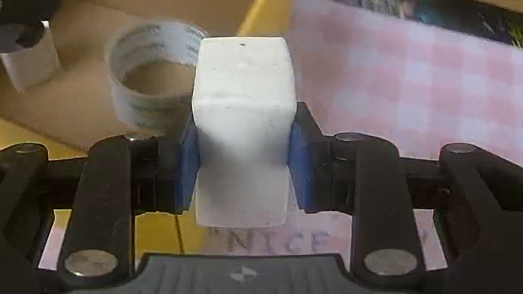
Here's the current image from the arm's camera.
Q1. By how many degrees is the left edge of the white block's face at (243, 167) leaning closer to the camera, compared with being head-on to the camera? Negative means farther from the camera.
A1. -2

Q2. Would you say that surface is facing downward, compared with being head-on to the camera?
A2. yes

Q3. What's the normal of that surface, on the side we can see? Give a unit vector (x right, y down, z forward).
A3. x=0.00, y=0.60, z=-0.80

